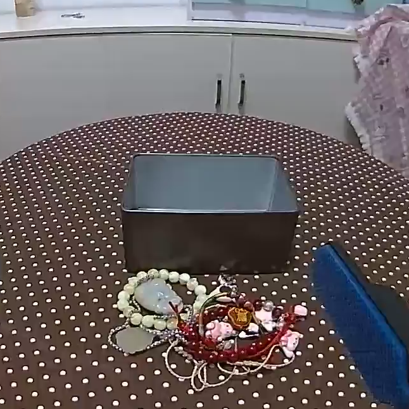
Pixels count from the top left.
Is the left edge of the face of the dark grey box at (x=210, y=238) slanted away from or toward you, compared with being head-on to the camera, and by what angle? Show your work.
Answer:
Normal (right, down, forward): (0.05, 0.57, -0.82)
Result: Toward by 5 deg
